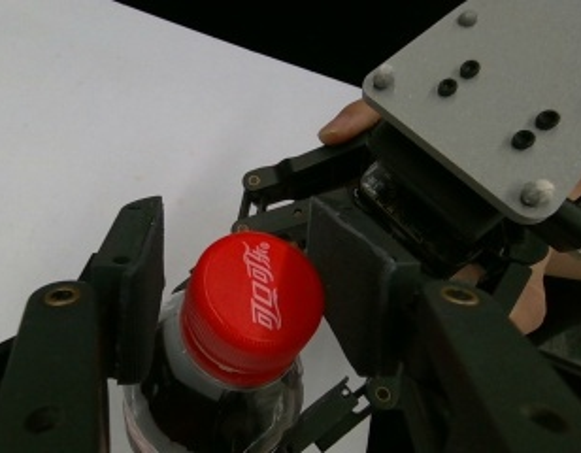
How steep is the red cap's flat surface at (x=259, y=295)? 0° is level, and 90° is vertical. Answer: 3 degrees
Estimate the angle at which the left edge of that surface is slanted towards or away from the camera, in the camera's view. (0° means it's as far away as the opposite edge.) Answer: 20 degrees towards
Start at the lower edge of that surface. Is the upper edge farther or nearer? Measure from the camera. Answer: farther
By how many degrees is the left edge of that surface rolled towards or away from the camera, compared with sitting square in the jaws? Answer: 12 degrees towards
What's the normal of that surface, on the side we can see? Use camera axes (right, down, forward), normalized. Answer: x=0.36, y=-0.57, z=-0.74
